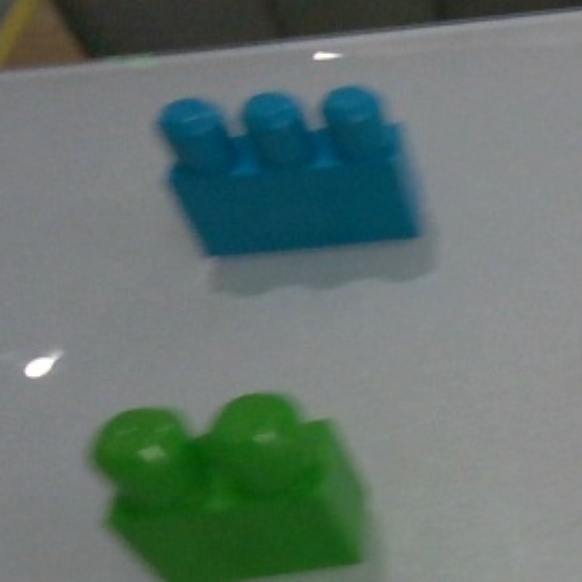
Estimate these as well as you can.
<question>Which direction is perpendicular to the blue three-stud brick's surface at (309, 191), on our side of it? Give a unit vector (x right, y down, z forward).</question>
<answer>x=-0.17, y=0.58, z=-0.80</answer>
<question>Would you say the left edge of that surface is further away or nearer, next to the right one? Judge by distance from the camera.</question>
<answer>further away</answer>
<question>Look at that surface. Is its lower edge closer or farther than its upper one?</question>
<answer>farther</answer>
